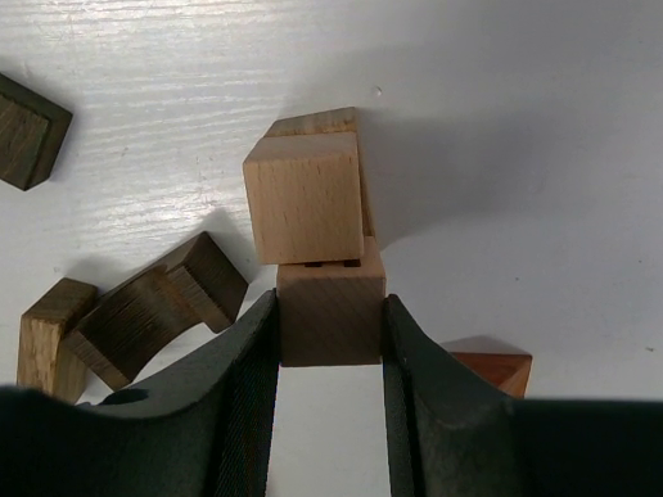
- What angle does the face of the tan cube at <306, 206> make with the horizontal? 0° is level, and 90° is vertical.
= 1°.
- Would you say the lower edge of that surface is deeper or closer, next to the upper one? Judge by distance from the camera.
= Deeper.
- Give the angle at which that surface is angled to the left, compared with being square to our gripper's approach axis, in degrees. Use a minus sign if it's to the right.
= -1
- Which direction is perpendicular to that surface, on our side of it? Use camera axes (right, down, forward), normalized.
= (-0.03, 0.39, -0.92)
